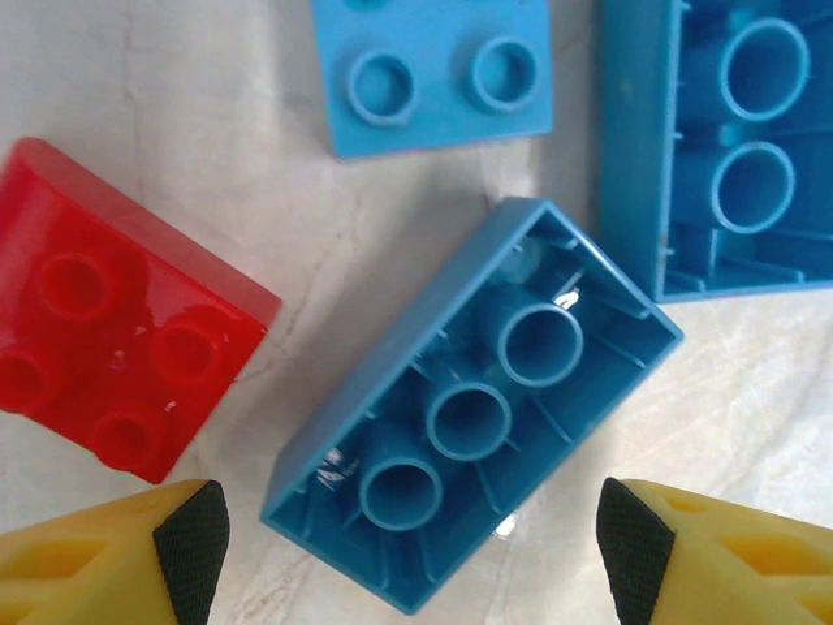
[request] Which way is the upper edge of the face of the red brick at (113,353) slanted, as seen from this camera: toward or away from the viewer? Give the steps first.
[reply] Normal (right, down, forward): (0.10, 0.26, -0.96)
Result: toward the viewer
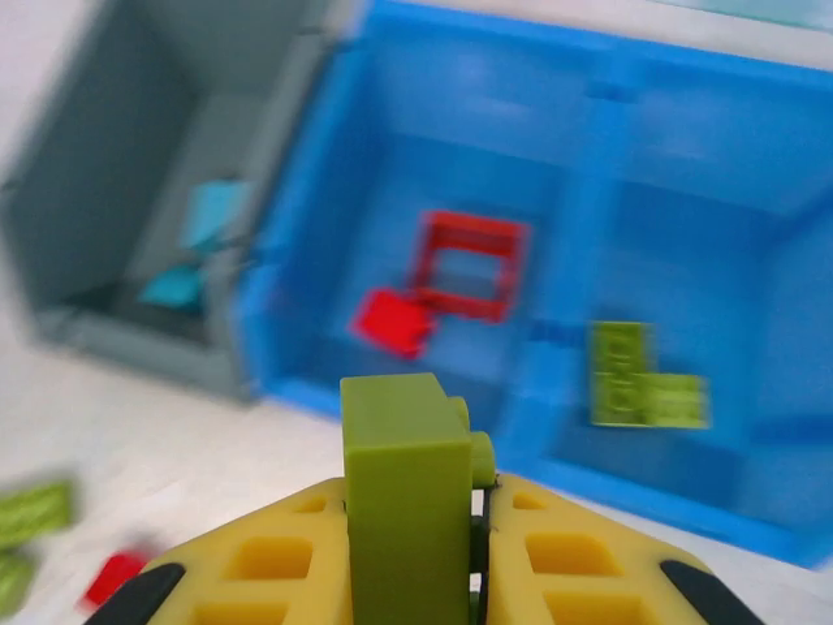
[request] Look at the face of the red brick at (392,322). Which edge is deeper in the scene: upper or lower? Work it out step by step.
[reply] Normal (right, down, forward): (-0.10, -0.22, -0.97)
Result: the upper edge
